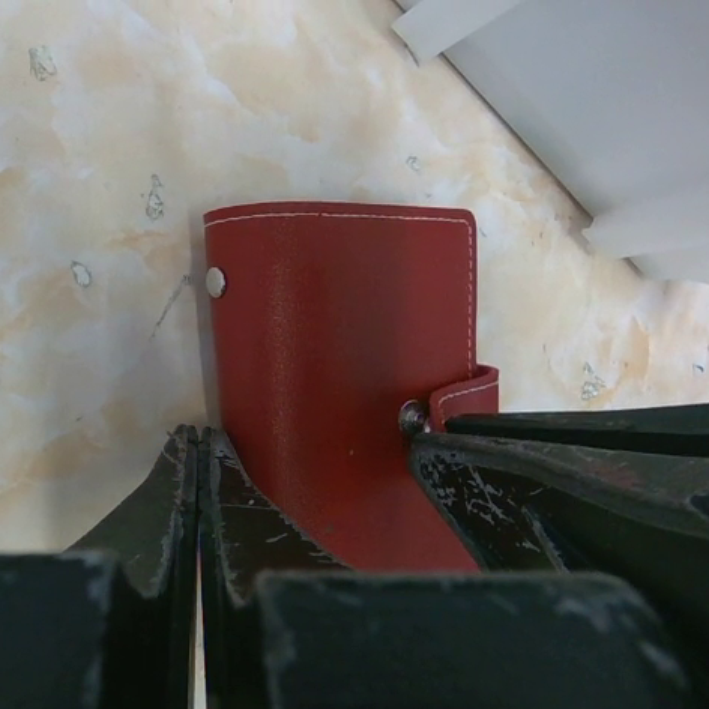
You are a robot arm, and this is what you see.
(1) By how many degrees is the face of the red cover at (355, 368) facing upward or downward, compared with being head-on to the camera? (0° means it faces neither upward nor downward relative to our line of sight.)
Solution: 3° down
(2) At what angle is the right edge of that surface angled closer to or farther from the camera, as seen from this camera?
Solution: 36° farther
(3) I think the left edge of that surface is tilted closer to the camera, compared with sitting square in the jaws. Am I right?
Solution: yes
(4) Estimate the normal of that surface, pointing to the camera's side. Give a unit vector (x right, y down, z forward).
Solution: [0.59, 0.02, -0.81]
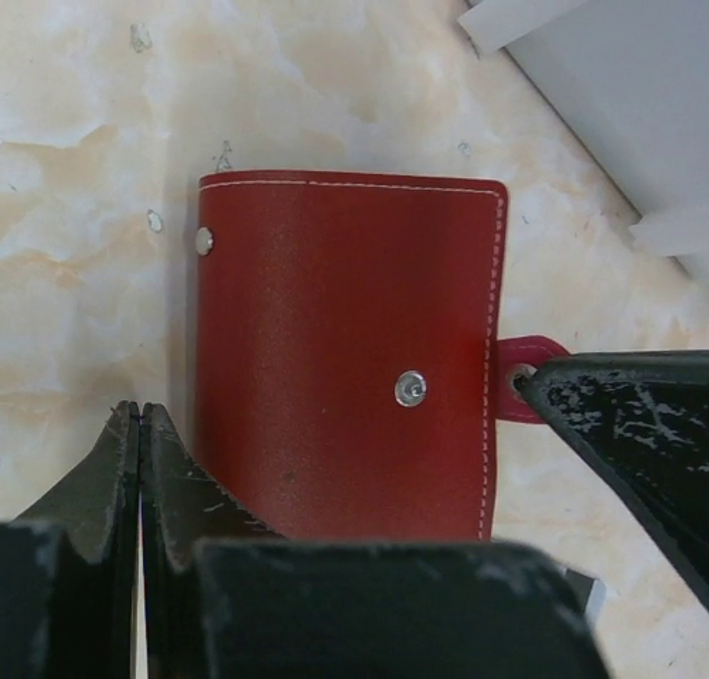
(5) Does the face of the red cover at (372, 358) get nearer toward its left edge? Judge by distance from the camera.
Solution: yes
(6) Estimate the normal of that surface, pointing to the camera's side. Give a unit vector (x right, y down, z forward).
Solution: [0.48, 0.08, -0.87]
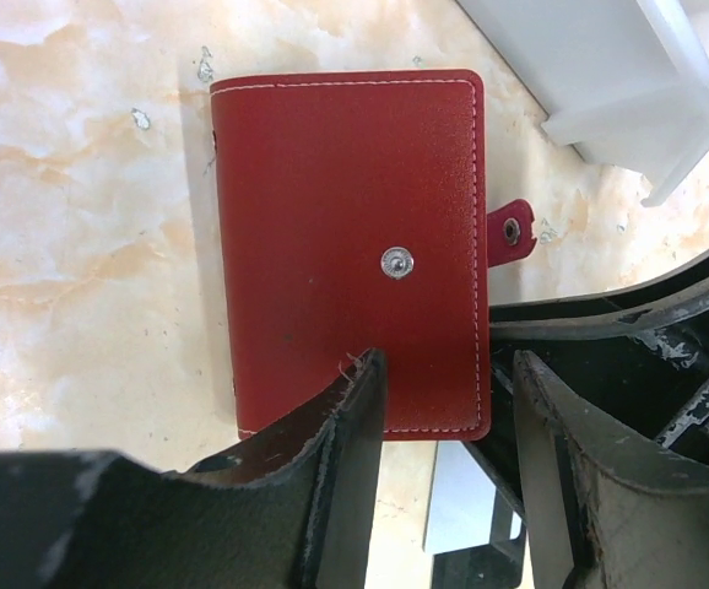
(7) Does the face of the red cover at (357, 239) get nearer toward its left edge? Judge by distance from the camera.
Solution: no
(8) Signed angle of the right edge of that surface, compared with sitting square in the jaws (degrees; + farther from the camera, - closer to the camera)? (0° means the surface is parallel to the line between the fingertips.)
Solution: 0
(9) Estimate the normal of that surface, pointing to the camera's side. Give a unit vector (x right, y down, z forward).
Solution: [-0.17, 0.12, -0.98]
